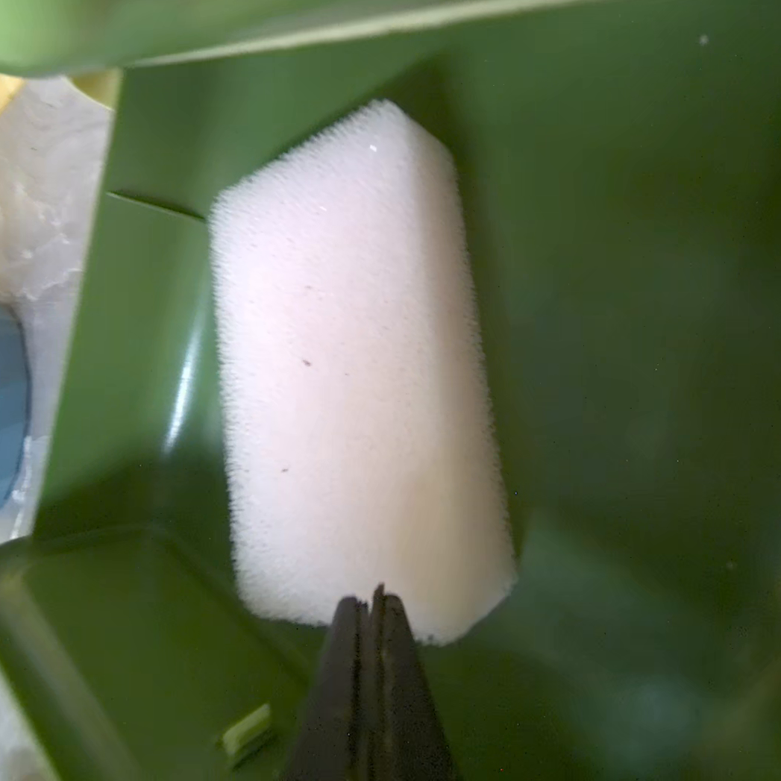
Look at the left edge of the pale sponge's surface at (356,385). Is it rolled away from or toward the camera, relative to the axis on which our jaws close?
Away

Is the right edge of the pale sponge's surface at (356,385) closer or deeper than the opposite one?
Closer

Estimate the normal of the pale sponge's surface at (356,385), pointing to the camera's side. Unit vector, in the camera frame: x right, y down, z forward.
(-0.48, 0.04, -0.87)

